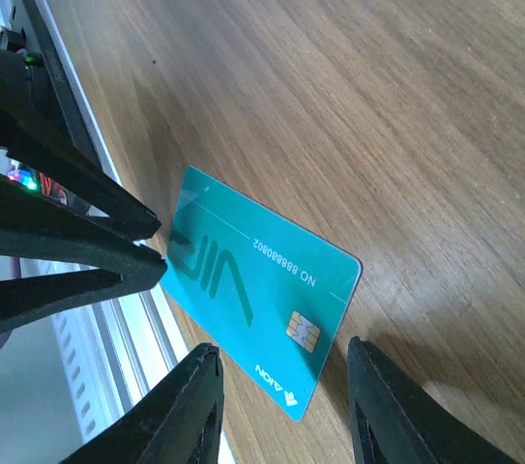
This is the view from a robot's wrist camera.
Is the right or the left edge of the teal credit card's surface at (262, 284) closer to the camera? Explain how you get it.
Normal (right, down, forward): (-0.71, 0.00, -0.70)
Result: The right edge
